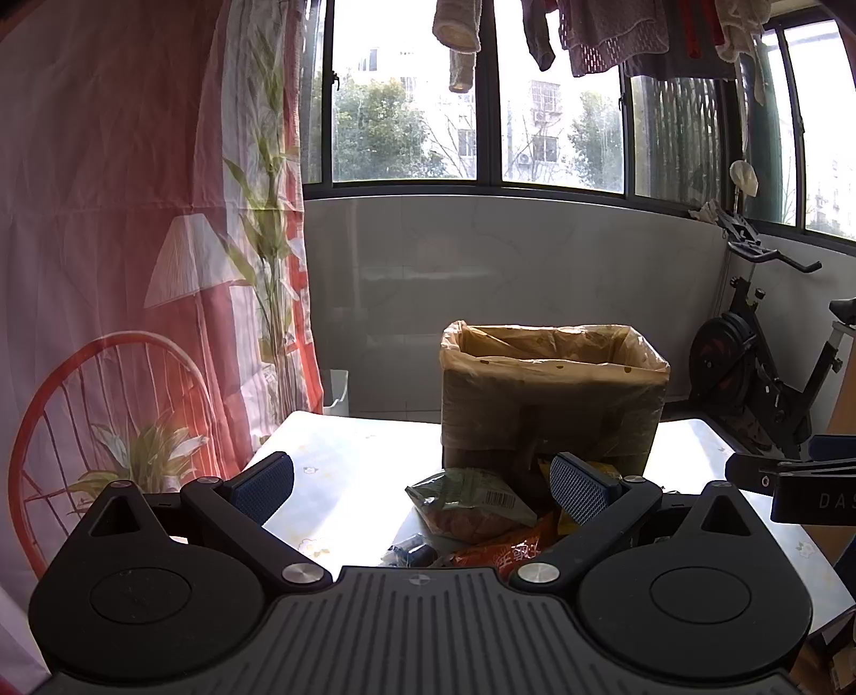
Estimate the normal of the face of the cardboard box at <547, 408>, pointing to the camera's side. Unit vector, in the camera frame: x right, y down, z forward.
(-0.17, 0.33, -0.93)

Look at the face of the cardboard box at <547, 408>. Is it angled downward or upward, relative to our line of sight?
Down

